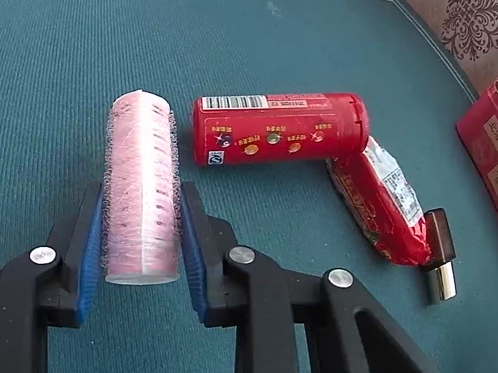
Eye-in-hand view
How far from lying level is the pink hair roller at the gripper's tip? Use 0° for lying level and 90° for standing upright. 5°
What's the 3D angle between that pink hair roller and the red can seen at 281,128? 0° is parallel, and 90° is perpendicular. 89°
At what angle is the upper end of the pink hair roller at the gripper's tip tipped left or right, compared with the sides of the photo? 4° right
